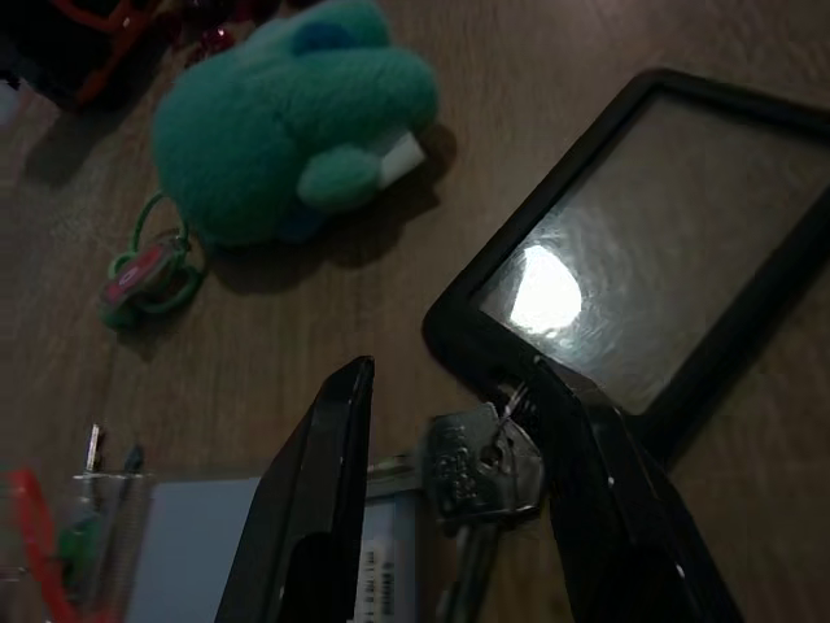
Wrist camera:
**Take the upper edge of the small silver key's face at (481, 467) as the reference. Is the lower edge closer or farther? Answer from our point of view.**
closer

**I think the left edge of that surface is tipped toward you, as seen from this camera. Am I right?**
no

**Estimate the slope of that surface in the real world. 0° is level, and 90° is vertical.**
1°

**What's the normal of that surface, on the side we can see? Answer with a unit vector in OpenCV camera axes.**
[-0.38, -0.43, -0.82]

